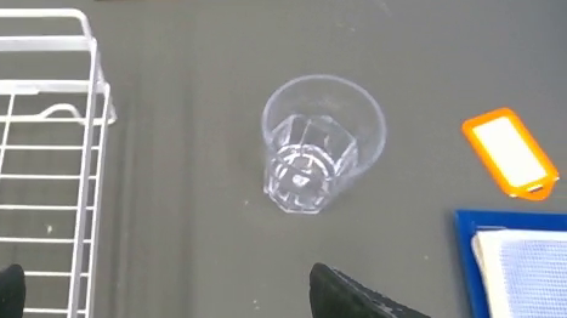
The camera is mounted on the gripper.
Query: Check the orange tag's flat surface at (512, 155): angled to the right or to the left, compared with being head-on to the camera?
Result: To the right.
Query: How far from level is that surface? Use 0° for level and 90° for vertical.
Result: 1 degree.
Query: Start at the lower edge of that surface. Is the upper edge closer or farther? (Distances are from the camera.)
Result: Farther.
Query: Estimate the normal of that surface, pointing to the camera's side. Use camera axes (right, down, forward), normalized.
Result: x=0.13, y=-0.45, z=-0.88
